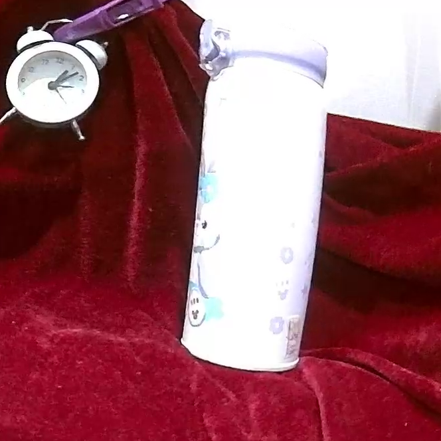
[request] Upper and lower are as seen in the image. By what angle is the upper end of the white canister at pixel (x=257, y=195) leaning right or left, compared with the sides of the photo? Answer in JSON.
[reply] {"direction": "right", "degrees": 4}
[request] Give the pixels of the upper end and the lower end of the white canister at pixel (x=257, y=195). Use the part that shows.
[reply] (x=264, y=23) and (x=238, y=368)
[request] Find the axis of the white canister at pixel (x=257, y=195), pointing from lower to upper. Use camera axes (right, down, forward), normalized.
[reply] [0.10, -0.99, 0.02]
